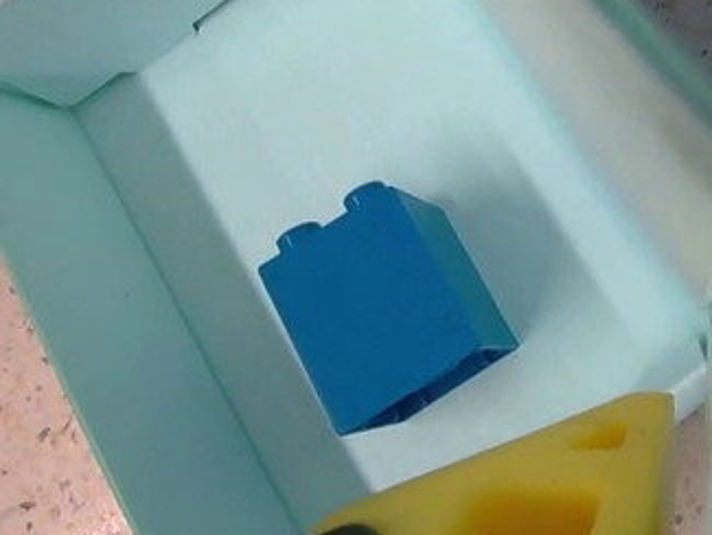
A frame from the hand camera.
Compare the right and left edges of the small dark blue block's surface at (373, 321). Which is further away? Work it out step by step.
Normal (right, down, forward): x=-0.42, y=-0.06, z=-0.90
Result: Left.
